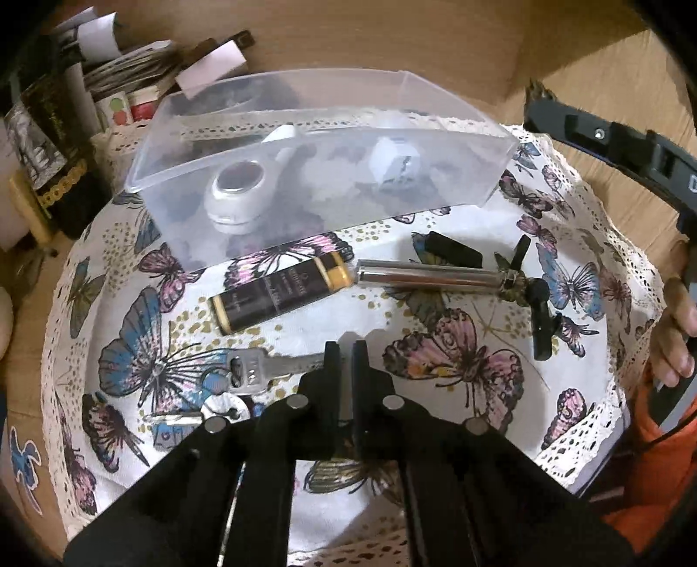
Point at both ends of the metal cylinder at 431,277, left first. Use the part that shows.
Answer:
357,271 and 504,284
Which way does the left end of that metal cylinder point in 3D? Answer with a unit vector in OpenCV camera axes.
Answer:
[-0.99, -0.07, -0.13]
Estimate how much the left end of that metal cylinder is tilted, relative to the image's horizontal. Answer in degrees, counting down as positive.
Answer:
-5
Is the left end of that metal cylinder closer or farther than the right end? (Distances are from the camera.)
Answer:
closer
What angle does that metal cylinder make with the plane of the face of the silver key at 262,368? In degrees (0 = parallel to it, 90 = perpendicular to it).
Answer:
1 degree
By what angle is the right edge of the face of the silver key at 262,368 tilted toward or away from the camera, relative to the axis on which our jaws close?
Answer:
away by 7 degrees
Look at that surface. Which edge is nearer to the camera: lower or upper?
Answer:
lower
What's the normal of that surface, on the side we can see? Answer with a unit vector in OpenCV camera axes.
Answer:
[0.13, -0.57, -0.81]
